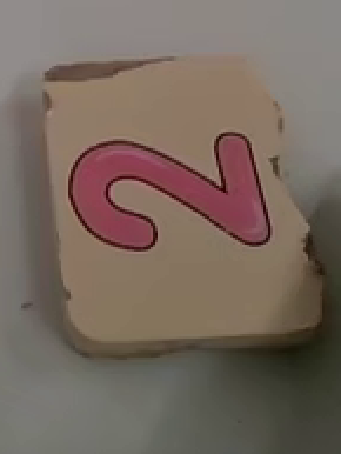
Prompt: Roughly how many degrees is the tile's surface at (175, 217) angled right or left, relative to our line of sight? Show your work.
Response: Normal (right, down, forward): (0.17, -0.44, -0.88)
Result: right by 11°

